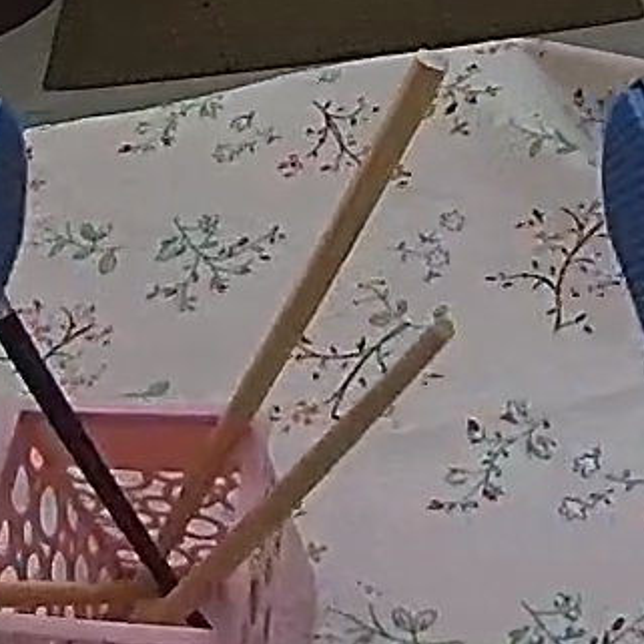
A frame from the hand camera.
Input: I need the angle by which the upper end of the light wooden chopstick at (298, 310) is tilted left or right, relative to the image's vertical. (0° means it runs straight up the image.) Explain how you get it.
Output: Ends: upper (433, 64); lower (158, 550)
Result: Right by 30°
